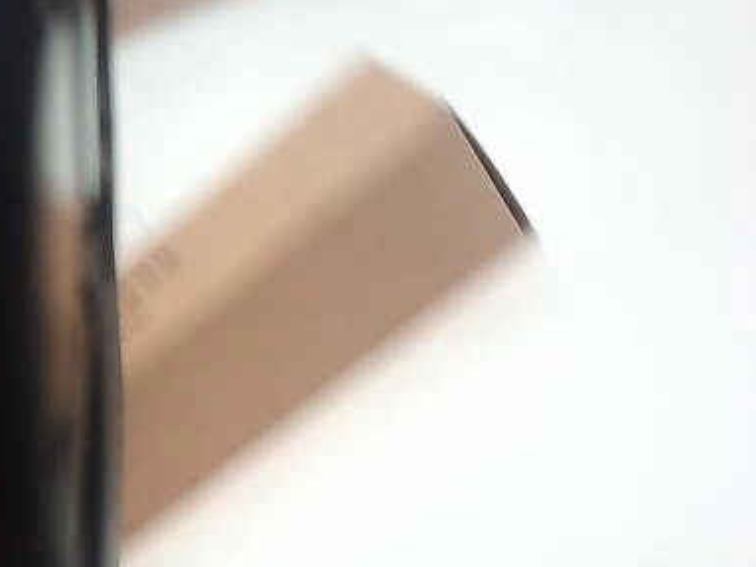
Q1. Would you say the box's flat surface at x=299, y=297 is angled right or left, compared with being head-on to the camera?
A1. right

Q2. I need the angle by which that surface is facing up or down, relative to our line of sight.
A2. 30° down

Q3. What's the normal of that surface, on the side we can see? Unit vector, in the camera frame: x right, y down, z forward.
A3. x=0.41, y=0.45, z=-0.79

